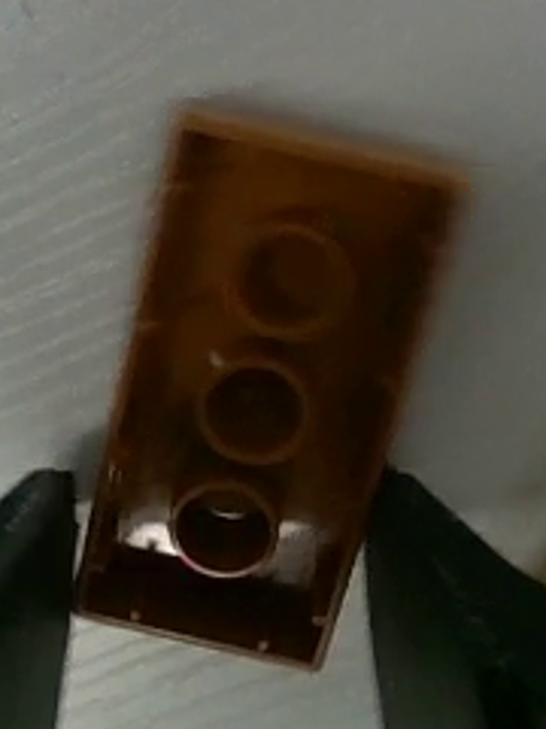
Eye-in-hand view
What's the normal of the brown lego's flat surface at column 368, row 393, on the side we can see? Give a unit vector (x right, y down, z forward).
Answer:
x=-0.03, y=0.33, z=-0.94
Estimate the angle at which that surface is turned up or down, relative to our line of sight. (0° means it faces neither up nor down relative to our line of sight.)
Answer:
21 degrees down
